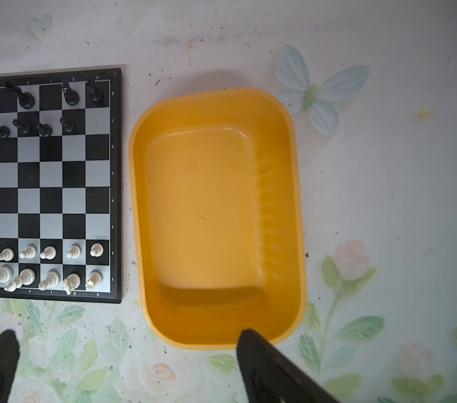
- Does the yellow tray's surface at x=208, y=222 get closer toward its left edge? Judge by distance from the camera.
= Yes
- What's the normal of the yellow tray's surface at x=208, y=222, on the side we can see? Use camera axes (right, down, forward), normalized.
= (0.30, -0.02, -0.95)
